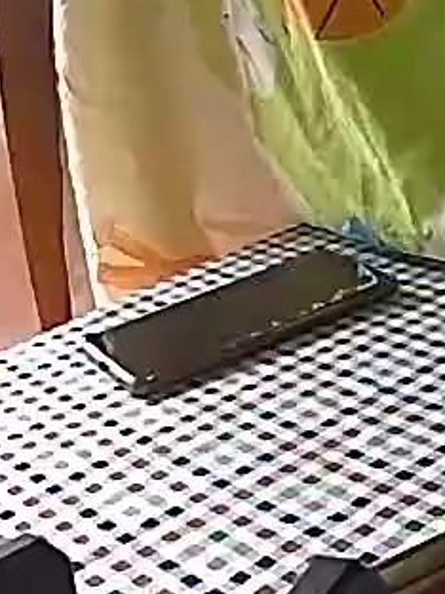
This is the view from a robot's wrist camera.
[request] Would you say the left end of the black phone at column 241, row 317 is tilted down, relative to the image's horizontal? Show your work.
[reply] Ends: left column 99, row 375; right column 385, row 260
Result: Yes
